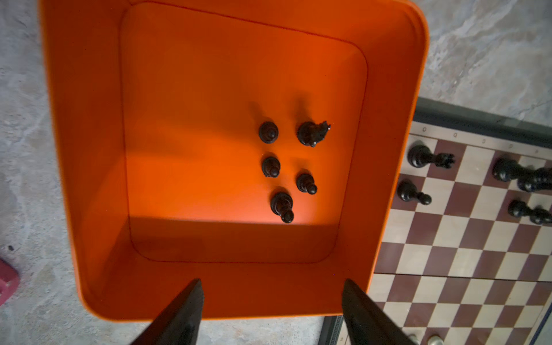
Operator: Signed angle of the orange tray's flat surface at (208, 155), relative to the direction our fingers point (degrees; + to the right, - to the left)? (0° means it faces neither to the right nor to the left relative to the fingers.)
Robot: 7
